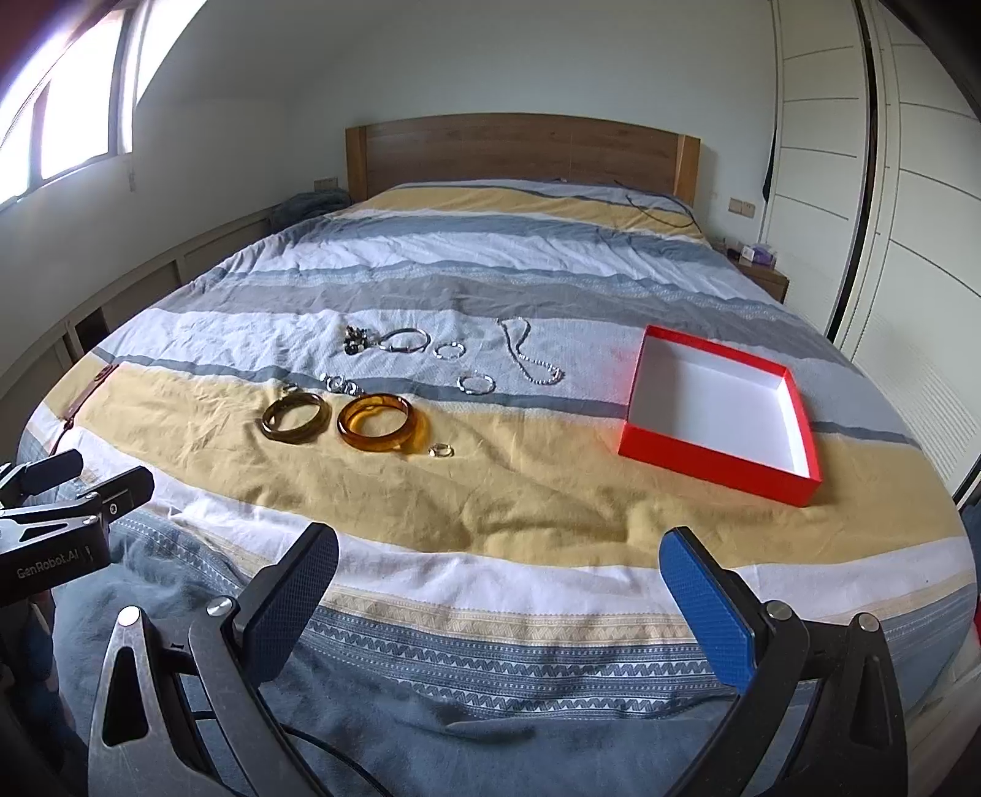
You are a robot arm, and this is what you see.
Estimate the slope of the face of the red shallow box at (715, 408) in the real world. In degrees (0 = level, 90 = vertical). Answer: 3°.
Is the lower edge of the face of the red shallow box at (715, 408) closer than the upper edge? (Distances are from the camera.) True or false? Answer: True.
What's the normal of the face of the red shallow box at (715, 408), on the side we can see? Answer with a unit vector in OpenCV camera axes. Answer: x=-0.02, y=-0.77, z=-0.64
